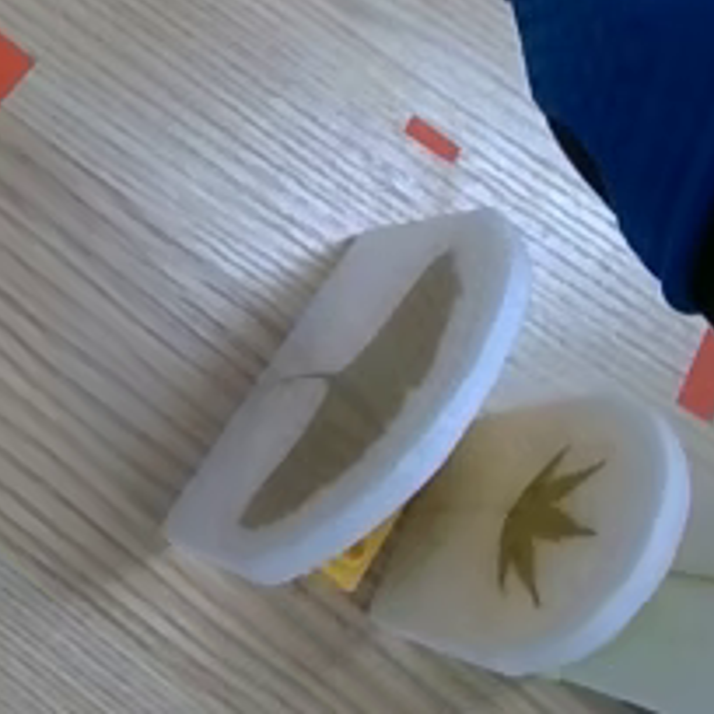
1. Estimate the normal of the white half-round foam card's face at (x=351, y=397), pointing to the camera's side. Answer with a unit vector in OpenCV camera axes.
x=-0.72, y=-0.61, z=-0.32
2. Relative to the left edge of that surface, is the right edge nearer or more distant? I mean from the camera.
nearer
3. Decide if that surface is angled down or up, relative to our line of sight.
up
